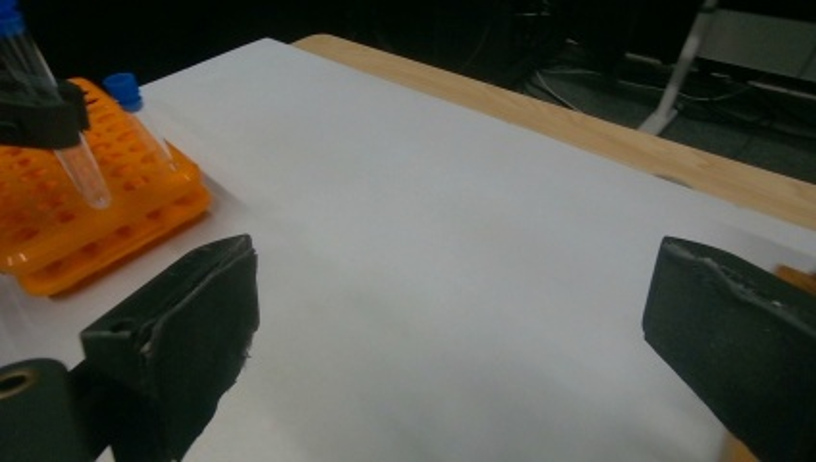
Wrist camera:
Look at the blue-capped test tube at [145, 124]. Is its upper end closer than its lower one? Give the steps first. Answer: Ends: upper [115, 73]; lower [172, 171]
Axis, lower to upper (right, down, forward): (0.11, -0.51, -0.85)
Result: Yes
